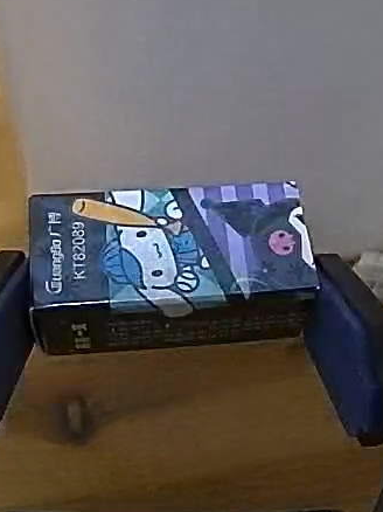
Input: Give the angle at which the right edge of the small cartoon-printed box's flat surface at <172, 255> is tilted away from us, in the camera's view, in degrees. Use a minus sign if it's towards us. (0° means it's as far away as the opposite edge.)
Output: 0
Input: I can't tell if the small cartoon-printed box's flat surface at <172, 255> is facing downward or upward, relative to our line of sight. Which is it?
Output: upward
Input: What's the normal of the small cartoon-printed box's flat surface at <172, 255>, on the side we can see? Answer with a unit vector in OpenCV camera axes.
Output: x=0.02, y=-0.53, z=-0.84
